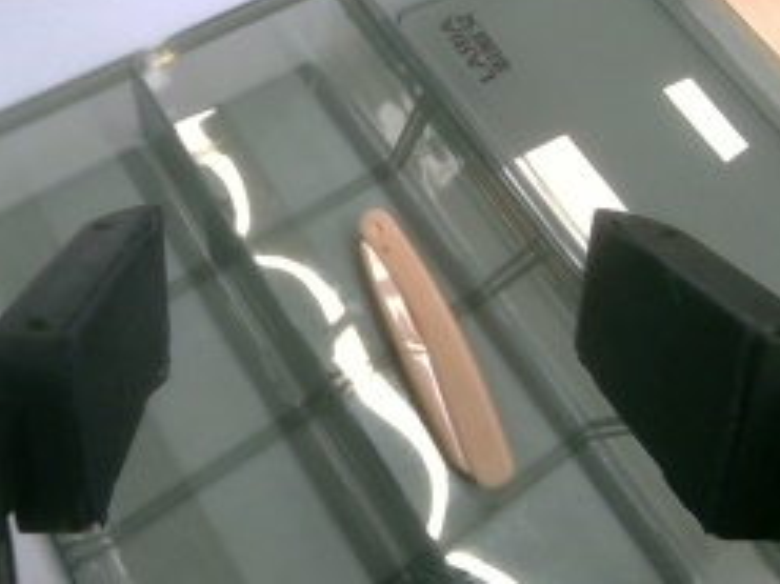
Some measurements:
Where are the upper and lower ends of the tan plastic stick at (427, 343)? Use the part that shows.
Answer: (368, 212) and (493, 487)
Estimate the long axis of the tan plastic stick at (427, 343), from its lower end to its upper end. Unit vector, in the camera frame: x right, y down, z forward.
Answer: [-0.40, -0.91, 0.10]
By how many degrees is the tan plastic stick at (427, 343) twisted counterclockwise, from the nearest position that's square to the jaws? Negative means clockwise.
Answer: 27
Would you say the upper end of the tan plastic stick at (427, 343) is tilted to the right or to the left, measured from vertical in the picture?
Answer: To the left
